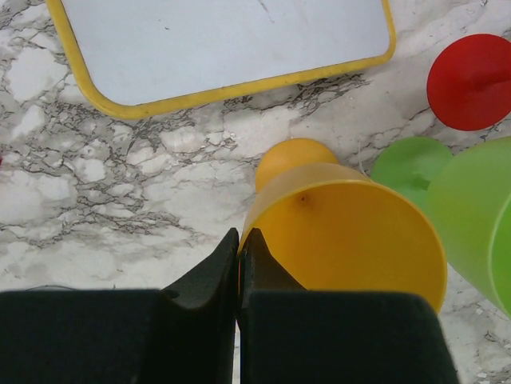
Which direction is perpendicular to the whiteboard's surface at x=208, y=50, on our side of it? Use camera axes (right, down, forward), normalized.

(0.45, -0.04, -0.89)

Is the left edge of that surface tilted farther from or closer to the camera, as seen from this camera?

Closer

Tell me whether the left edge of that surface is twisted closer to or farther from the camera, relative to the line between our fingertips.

Closer

